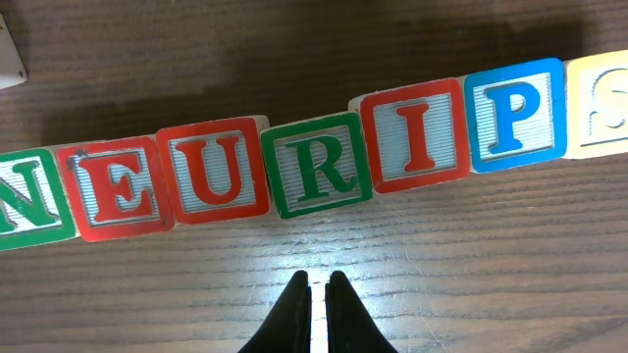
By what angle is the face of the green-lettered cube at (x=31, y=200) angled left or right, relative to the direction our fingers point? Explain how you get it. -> Normal (right, down, forward): x=0.01, y=0.18, z=-0.98
Fingers: x=0.01, y=-0.44, z=0.90
Result: Right by 1°
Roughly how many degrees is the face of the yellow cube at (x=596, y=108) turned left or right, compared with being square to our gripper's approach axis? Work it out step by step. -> Normal (right, down, forward): x=0.03, y=0.18, z=-0.98
Fingers: x=0.01, y=-0.44, z=0.90
Result: Right by 2°
